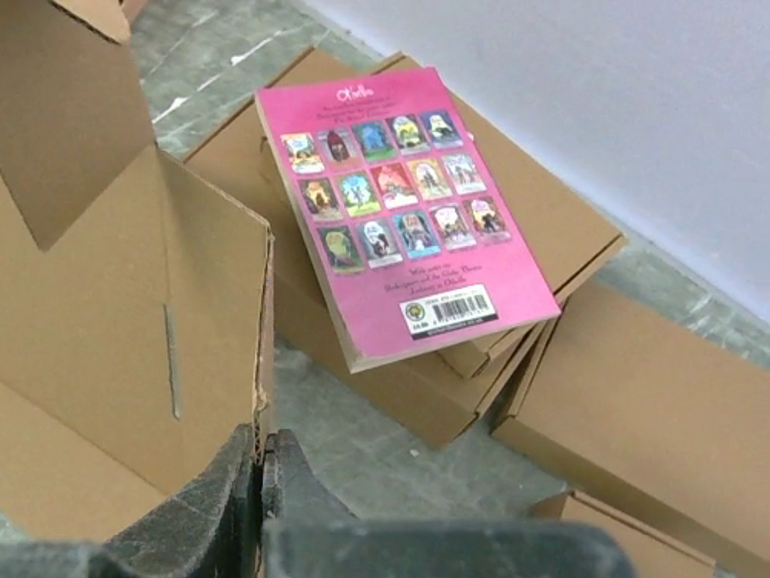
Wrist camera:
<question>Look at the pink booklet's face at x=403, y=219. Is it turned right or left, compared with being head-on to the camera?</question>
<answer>right</answer>
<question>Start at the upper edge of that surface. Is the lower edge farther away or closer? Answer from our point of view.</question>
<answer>closer</answer>
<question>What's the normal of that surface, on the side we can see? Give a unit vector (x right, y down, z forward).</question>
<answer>[0.22, -0.49, -0.84]</answer>
